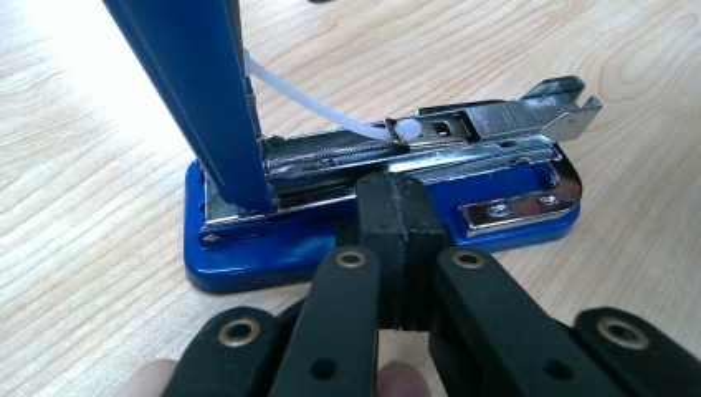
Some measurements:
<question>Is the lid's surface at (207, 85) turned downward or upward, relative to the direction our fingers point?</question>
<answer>Down.</answer>
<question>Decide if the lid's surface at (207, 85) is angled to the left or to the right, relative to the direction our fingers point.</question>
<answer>Right.</answer>
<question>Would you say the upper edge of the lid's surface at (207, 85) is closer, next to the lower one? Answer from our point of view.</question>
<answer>Yes.</answer>
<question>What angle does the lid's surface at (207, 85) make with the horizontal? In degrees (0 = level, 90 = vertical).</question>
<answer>89°.</answer>
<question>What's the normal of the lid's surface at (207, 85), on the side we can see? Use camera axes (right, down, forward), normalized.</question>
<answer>x=0.23, y=0.82, z=-0.52</answer>
